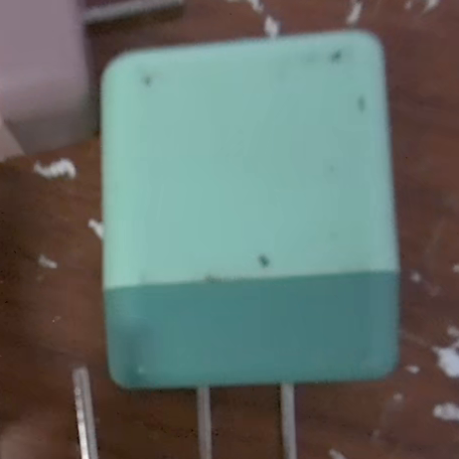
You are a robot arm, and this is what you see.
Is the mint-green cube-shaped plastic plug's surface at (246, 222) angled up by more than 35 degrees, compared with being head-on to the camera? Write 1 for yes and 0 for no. 0
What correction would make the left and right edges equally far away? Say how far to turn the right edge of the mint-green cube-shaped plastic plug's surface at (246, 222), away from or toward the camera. Turn it toward the camera by 11 degrees.
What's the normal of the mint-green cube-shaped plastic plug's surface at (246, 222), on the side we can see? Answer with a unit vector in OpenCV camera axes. [0.16, -0.22, -0.96]
